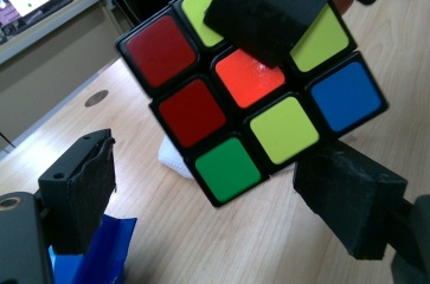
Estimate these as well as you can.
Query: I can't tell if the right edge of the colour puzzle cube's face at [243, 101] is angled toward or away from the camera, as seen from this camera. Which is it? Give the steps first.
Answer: Normal (right, down, forward): (0.09, 0.21, -0.97)
Result: Away
